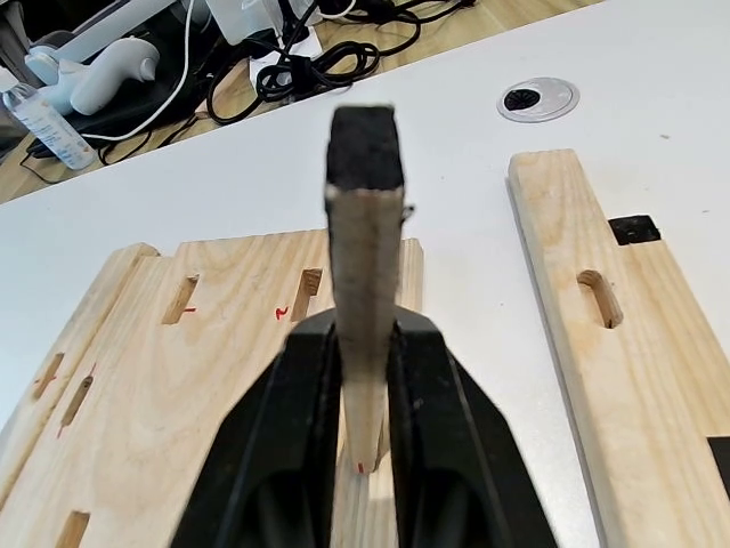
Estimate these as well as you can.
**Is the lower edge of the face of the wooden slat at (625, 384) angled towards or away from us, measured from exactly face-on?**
Towards us

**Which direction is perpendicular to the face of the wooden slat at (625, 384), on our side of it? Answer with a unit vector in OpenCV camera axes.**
(-0.20, -0.58, -0.79)

